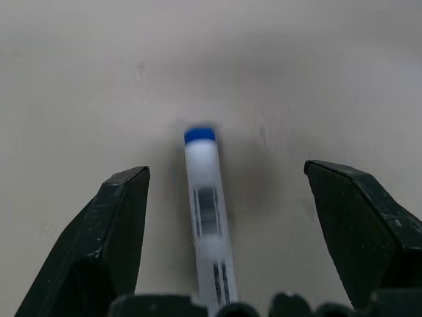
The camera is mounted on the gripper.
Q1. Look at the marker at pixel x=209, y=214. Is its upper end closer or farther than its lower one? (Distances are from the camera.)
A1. farther

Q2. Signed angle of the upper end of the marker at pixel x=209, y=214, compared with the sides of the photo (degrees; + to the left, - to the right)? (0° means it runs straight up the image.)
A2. 6

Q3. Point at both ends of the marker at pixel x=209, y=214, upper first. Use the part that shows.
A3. x=199, y=127 and x=220, y=315

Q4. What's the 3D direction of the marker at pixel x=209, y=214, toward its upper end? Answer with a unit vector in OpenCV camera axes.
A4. x=-0.11, y=-0.94, z=0.32

